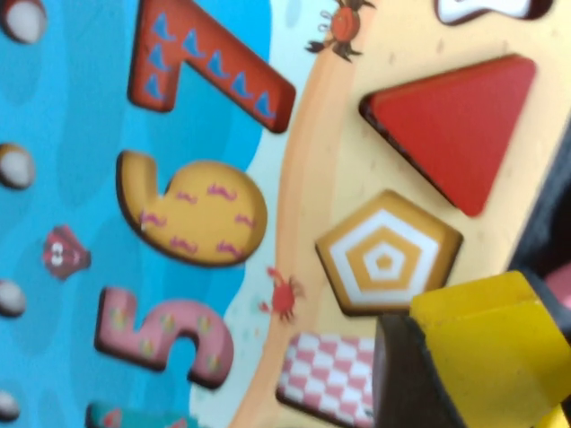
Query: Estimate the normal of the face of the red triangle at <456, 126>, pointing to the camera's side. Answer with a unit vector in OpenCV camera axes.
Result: x=-0.03, y=0.33, z=-0.94
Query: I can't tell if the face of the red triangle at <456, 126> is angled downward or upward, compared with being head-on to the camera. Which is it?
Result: down
